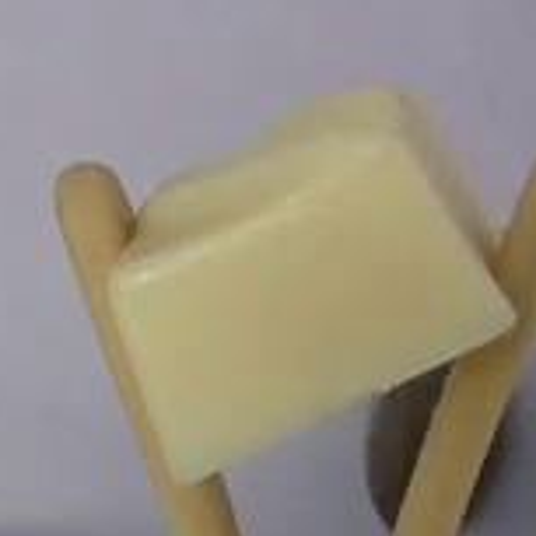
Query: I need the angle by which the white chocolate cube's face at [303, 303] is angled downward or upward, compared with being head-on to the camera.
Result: 17 deg down.
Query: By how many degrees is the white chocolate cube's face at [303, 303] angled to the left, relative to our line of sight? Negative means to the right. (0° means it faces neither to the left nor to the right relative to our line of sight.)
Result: -3
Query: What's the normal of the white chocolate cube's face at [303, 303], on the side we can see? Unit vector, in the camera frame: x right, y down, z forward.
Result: (0.03, 0.26, -0.96)
